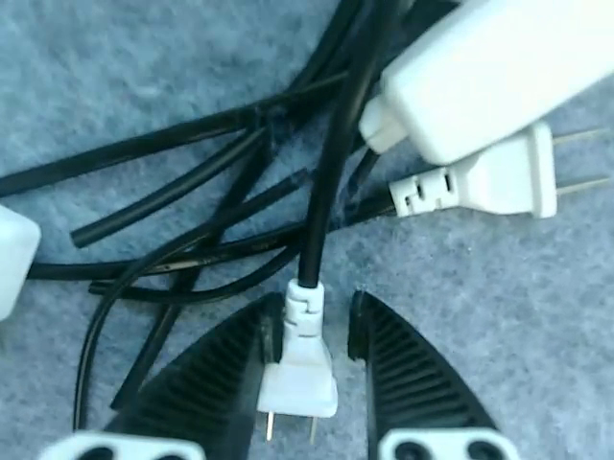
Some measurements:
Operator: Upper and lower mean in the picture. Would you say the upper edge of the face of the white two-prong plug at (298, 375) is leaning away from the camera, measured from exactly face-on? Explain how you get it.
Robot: Normal (right, down, forward): x=-0.07, y=0.28, z=-0.96
Result: No
